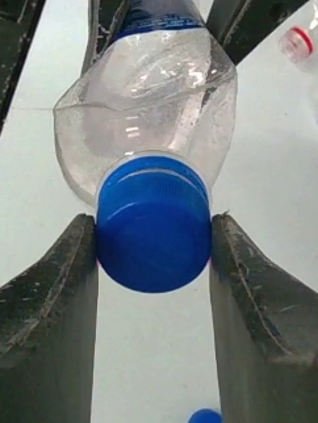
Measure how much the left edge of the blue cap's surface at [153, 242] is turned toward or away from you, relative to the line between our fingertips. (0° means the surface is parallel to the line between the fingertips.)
0°
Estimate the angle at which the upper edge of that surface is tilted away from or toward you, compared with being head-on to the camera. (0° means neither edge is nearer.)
Toward me by 31°
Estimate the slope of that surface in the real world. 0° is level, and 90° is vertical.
41°
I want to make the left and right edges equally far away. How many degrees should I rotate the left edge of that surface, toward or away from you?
0°
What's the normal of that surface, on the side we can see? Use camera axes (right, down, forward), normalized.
[0.00, 0.46, -0.89]
